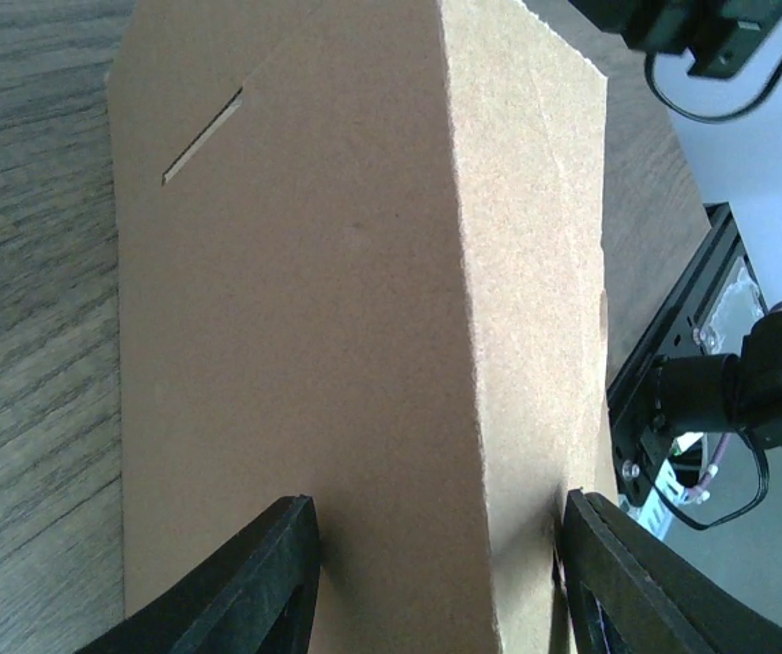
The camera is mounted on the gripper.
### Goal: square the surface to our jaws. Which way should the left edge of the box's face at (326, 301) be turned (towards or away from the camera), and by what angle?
turn it towards the camera by 45 deg

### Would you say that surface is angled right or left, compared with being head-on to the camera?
left

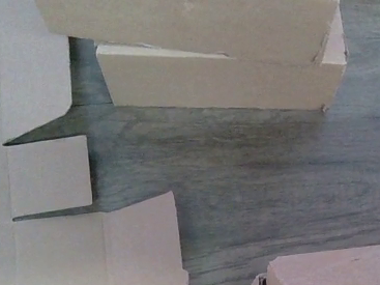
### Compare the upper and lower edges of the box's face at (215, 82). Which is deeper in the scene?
lower

